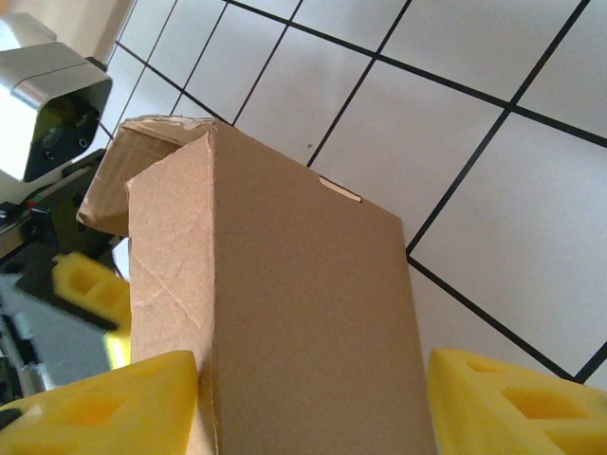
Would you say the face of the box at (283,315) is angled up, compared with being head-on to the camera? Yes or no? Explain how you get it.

Normal (right, down, forward): (0.80, -0.27, -0.53)
Result: Yes.

